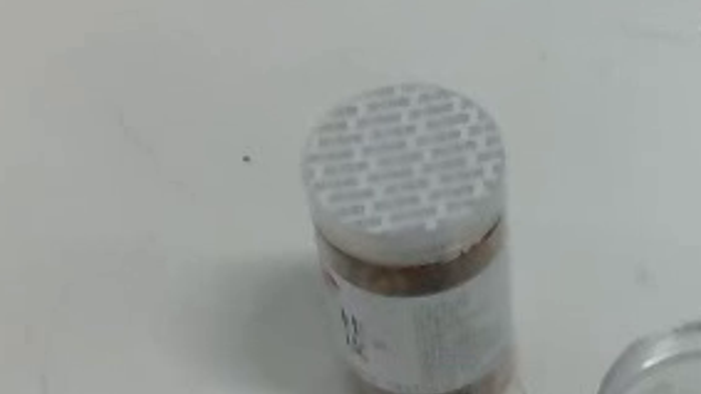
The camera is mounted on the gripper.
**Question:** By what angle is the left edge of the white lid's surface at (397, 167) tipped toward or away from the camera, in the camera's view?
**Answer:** 7° away from the camera

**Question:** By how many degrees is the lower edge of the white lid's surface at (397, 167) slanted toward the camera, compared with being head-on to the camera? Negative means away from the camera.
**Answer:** 40

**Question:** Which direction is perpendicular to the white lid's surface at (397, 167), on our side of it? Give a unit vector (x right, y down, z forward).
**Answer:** (-0.11, -0.63, -0.77)

